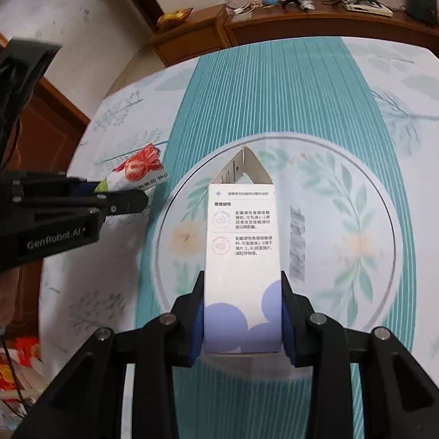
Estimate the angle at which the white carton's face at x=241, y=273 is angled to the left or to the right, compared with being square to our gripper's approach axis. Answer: 1° right
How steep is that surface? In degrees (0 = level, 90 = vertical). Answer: 17°
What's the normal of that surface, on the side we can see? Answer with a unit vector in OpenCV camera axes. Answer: [-0.08, -0.31, -0.95]
